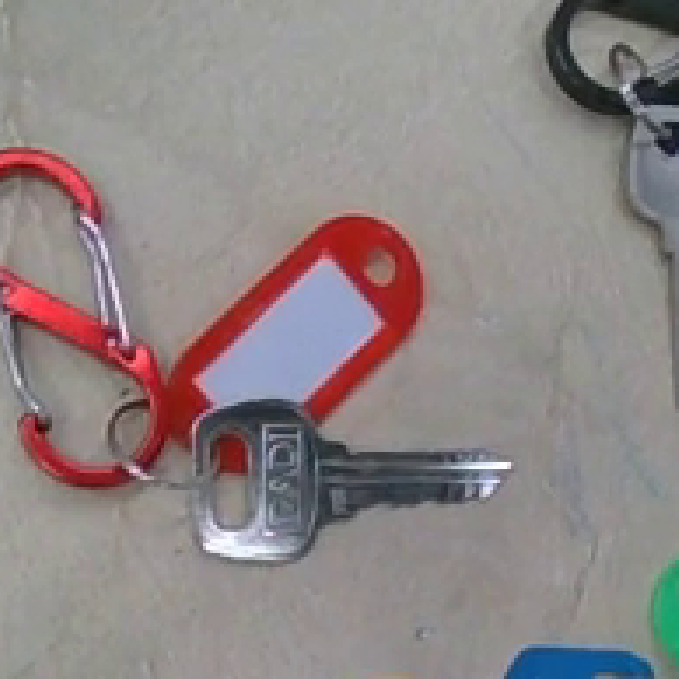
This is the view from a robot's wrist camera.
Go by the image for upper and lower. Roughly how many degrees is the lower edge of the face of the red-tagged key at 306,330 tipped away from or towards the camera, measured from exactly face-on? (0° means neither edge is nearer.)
towards by 10°
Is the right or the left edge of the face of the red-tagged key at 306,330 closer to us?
left
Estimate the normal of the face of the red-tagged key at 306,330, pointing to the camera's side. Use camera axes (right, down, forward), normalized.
x=0.31, y=-0.15, z=-0.94
